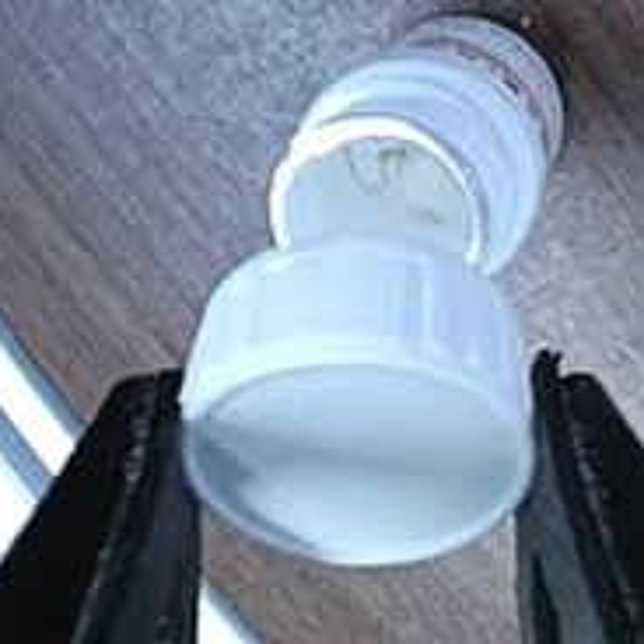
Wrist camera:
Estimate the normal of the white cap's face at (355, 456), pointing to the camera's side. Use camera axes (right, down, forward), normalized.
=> [-0.05, 0.69, -0.72]
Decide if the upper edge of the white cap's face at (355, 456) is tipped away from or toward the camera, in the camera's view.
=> Toward
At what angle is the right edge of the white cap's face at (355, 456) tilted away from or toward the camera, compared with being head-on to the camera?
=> 3 deg toward
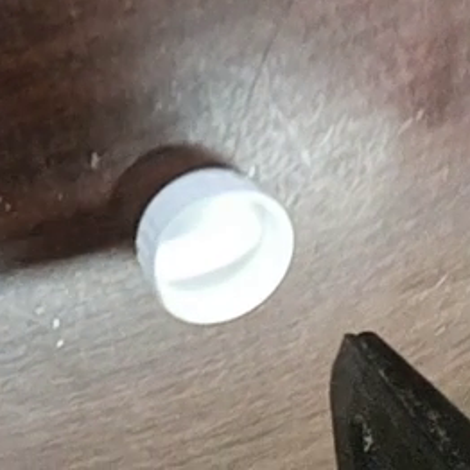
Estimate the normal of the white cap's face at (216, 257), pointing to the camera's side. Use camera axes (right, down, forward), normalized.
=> [0.47, 0.38, -0.79]
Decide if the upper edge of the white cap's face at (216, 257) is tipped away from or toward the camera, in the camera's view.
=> Toward
